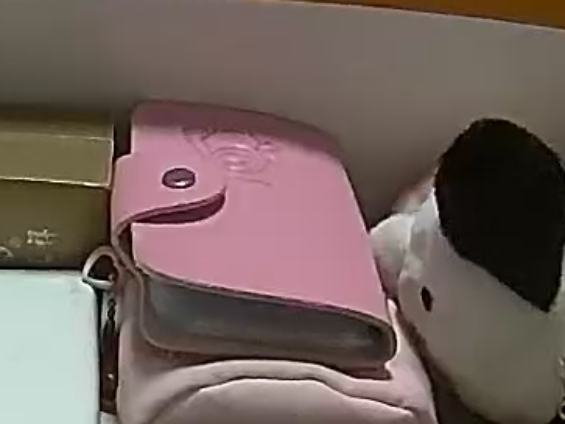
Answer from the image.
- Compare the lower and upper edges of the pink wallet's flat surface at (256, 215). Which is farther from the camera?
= The upper edge
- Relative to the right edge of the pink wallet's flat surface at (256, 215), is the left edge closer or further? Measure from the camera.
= Closer
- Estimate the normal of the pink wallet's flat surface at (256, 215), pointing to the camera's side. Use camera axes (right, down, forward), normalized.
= x=0.22, y=-0.83, z=-0.50
